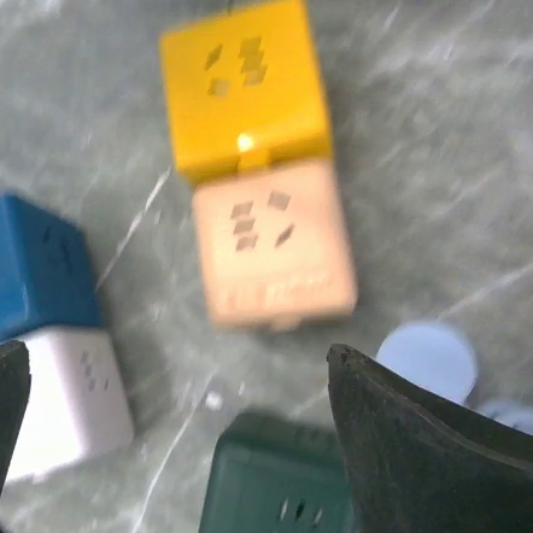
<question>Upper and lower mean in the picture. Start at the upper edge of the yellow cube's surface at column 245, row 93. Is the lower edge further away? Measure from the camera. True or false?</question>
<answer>False</answer>
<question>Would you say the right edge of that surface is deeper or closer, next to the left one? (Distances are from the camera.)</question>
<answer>Closer</answer>
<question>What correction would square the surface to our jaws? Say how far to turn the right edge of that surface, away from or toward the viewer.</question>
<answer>Turn it away from the viewer by 16°</answer>
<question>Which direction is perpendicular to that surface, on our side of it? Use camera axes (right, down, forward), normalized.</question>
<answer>x=-0.15, y=-0.18, z=-0.97</answer>
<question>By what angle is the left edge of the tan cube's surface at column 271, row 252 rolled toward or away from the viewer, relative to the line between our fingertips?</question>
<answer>Away by 15°</answer>
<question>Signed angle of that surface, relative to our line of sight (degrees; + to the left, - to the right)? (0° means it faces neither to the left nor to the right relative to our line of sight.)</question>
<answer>7</answer>
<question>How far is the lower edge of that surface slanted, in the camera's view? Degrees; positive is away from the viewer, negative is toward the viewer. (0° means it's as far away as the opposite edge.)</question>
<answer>-10</answer>
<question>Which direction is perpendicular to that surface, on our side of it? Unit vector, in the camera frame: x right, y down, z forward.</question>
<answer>x=-0.14, y=-0.14, z=-0.98</answer>
